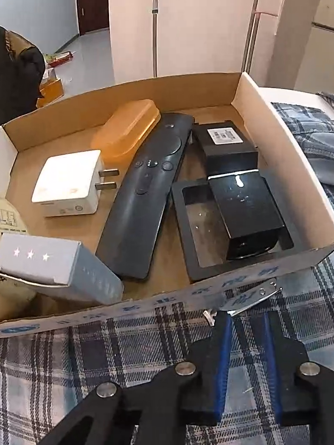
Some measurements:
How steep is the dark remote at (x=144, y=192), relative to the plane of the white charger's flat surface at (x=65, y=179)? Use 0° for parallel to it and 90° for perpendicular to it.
0°.
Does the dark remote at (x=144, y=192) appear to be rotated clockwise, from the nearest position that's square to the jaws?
Yes.
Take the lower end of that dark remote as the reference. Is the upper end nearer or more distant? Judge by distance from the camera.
More distant.
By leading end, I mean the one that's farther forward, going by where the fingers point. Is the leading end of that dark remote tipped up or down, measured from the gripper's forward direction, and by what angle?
Up by 49°.
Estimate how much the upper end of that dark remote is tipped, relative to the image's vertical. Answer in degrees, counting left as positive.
-22
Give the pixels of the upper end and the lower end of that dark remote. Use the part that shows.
(x=182, y=112) and (x=116, y=276)
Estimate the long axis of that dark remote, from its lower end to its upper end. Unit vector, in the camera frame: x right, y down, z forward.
x=0.25, y=-0.84, z=0.48
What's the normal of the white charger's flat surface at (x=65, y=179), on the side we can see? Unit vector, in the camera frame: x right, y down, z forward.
x=-0.08, y=-0.50, z=-0.86
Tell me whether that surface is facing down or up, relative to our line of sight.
Up.
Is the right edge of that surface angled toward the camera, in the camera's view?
Yes.
